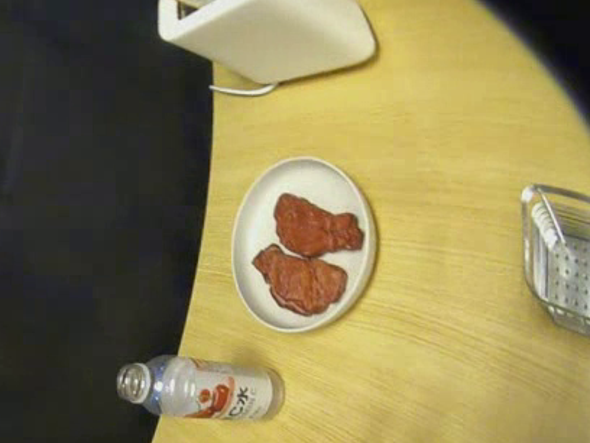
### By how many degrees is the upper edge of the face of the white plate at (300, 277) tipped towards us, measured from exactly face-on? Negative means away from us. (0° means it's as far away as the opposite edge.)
-13

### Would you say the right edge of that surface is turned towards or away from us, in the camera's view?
Towards.

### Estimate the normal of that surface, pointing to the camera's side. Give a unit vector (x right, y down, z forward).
x=-0.65, y=-0.23, z=-0.72

